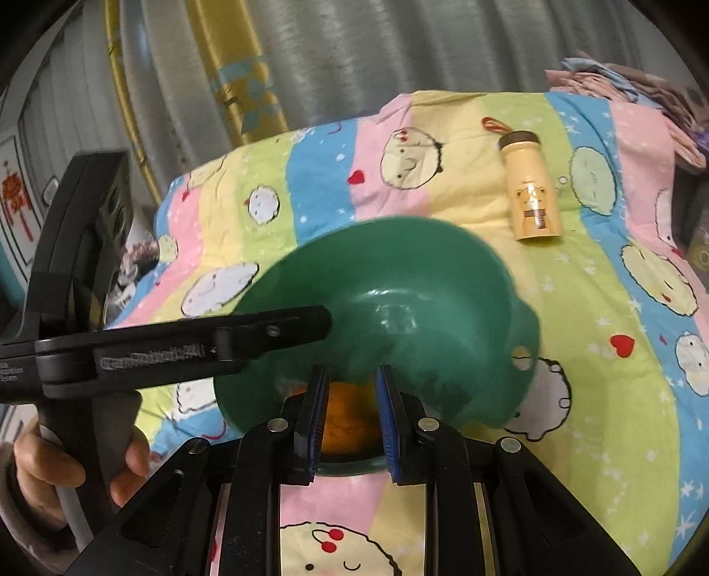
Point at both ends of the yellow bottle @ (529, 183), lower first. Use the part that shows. (540, 237) and (513, 131)
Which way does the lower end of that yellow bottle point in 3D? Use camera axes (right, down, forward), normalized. [0.05, 1.00, -0.07]
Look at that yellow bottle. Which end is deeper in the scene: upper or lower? Upper.
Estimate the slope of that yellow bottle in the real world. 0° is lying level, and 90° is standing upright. 48 deg.
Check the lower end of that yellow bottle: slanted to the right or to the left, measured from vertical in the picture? Right.
